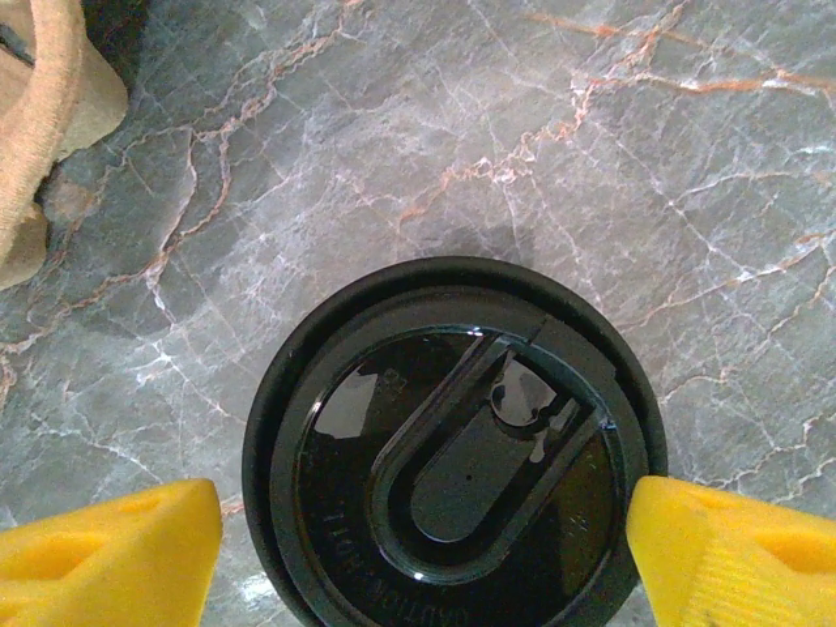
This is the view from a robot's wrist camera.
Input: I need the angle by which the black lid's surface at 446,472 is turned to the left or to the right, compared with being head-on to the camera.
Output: right by 3 degrees
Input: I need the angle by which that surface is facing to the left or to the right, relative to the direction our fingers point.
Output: 0 degrees
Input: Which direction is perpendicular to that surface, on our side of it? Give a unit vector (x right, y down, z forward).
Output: [-0.01, 0.02, -1.00]
